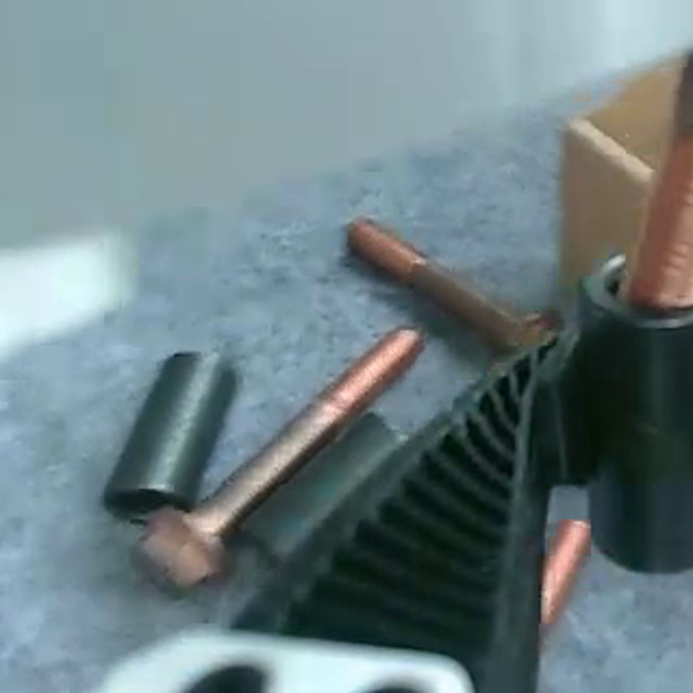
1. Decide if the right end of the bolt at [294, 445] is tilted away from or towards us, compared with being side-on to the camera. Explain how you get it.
Ends: right [416, 332]; left [155, 574]
Axis, left to right (right, down, forward): x=0.65, y=-0.60, z=0.47
Result: Away from us
